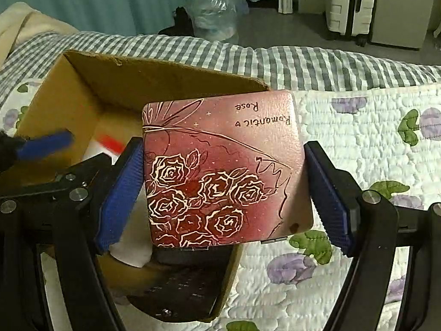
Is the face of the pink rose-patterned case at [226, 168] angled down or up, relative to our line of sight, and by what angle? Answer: 2 degrees up.
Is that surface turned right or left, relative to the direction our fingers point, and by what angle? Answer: 3 degrees left.
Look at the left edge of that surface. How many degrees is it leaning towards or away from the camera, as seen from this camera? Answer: 2 degrees away from the camera.
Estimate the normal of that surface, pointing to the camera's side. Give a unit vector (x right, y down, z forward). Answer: x=-0.05, y=-0.05, z=-1.00
